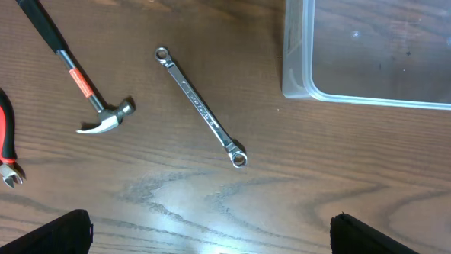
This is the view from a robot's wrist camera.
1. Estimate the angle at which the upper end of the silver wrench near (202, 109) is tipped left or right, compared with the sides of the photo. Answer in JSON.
{"direction": "left", "degrees": 37}
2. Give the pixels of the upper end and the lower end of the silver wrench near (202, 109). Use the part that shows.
(157, 48) and (245, 165)
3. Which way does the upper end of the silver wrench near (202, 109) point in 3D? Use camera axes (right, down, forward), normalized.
[-0.60, -0.80, -0.08]
